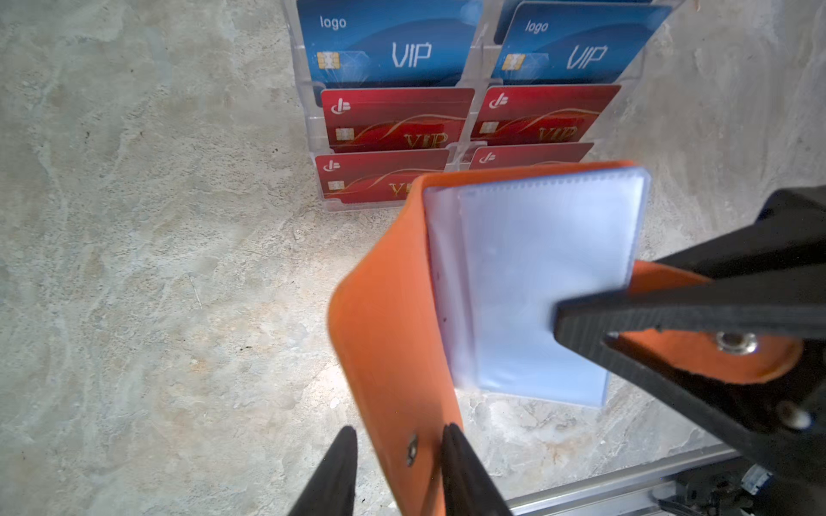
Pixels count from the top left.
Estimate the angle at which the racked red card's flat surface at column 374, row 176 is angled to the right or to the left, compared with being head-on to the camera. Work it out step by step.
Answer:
Normal (right, down, forward): [0.16, 0.90, -0.41]
Result: Right by 9°.
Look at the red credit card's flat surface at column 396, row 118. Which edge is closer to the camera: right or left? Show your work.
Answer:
Normal (right, down, forward): [0.15, 0.90, -0.41]
Result: Left.
